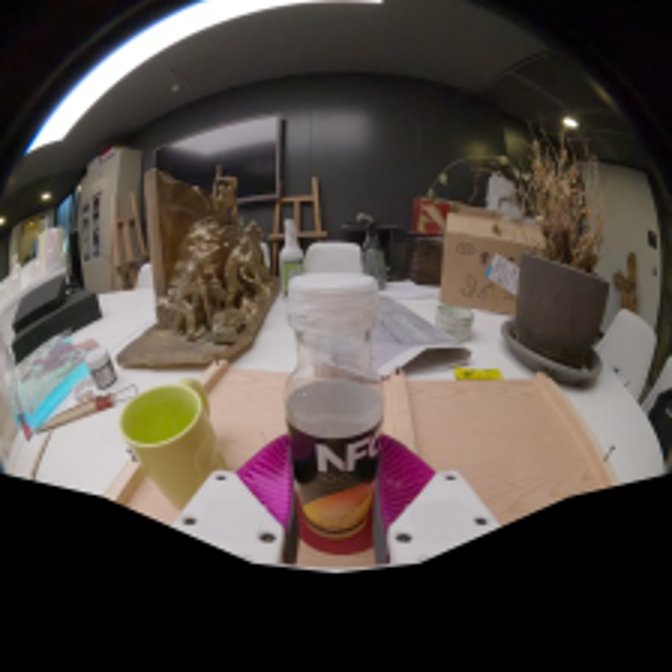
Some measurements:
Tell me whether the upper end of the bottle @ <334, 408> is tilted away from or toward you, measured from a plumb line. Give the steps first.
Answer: Ends: upper <334, 274>; lower <335, 538>
Axis, lower to upper (right, down, forward): x=0.00, y=-0.98, z=-0.21
Up: x=0.00, y=-0.91, z=-0.41
Result: away
